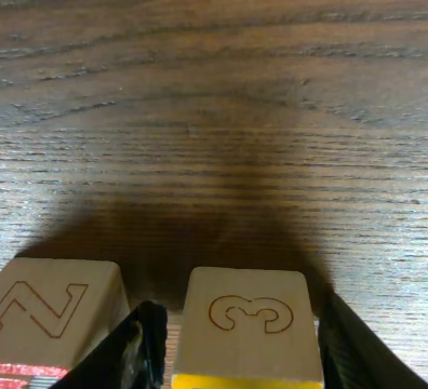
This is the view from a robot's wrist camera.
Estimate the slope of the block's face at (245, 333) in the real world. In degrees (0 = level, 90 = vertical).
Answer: 87°
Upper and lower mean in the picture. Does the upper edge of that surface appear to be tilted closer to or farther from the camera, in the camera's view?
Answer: farther
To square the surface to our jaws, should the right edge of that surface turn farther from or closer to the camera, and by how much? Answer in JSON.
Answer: {"turn": "none", "degrees": 0}
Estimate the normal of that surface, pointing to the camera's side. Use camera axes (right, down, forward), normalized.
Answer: x=-0.01, y=-0.83, z=-0.56
